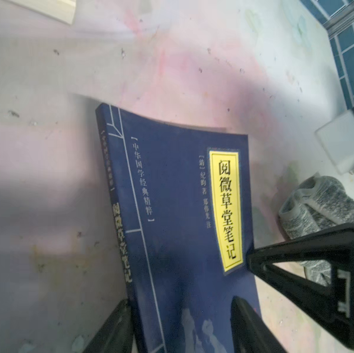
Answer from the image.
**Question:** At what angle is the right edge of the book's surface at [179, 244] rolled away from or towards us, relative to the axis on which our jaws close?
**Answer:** 41° away

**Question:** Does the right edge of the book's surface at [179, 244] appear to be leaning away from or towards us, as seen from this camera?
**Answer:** away

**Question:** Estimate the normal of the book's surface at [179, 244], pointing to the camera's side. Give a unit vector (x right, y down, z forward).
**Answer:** (0.63, -0.24, -0.74)

